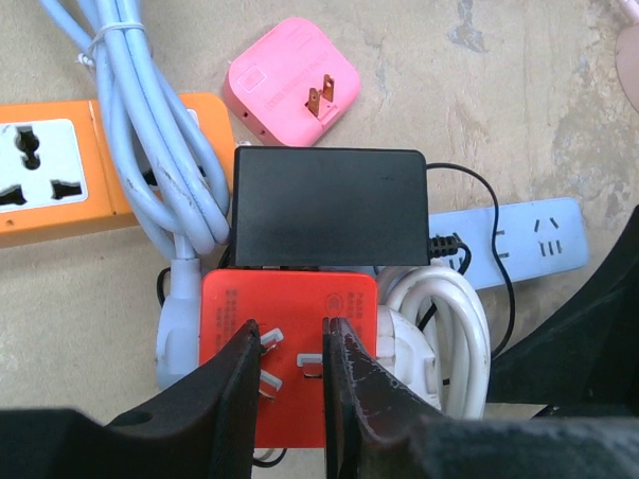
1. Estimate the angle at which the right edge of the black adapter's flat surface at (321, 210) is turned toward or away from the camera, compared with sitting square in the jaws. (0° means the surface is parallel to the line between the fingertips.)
Away from the camera by 8 degrees.
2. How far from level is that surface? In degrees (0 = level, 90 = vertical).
14 degrees.
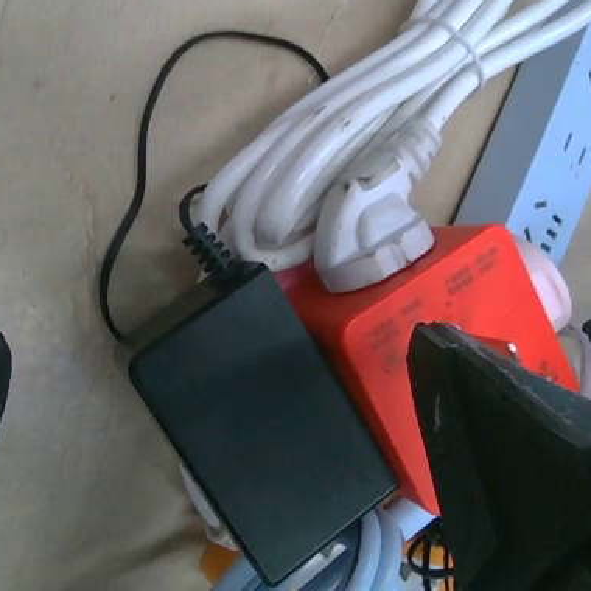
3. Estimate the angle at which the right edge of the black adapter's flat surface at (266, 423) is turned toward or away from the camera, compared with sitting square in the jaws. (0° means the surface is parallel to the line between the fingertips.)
Away from the camera by 14 degrees.
